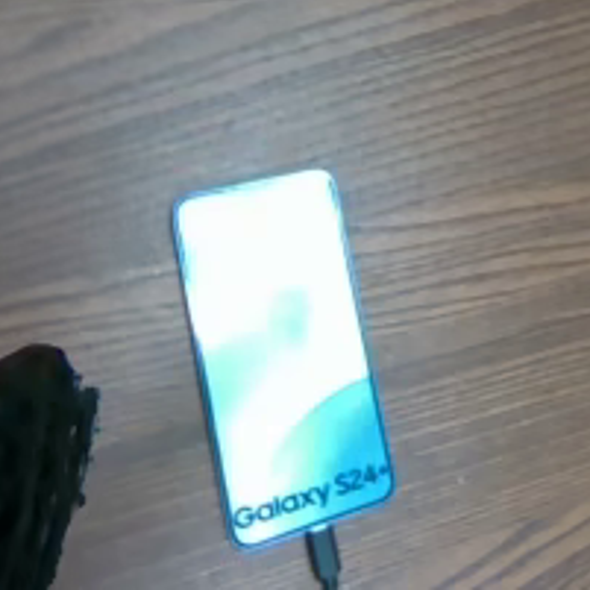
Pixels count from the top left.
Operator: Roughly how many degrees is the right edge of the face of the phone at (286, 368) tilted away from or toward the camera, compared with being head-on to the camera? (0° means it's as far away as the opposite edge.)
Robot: 9° away.
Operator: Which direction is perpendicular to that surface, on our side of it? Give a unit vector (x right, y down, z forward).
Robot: [0.16, -0.01, -0.99]
